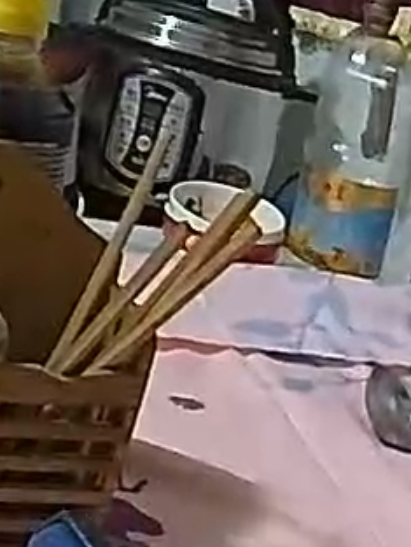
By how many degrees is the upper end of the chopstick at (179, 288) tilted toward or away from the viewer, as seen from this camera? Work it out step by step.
Ends: upper (263, 201); lower (92, 373)
Axis, lower to upper (right, down, forward): [0.68, -0.64, -0.37]
Result: Toward by 23°.
